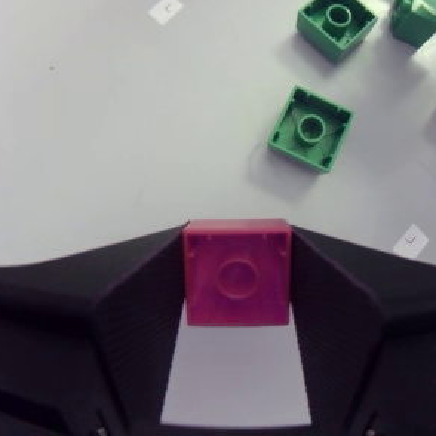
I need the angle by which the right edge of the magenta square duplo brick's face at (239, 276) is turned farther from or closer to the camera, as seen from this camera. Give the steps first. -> Normal (right, down, forward): [-0.07, 0.18, -0.98]
Result: 0 deg
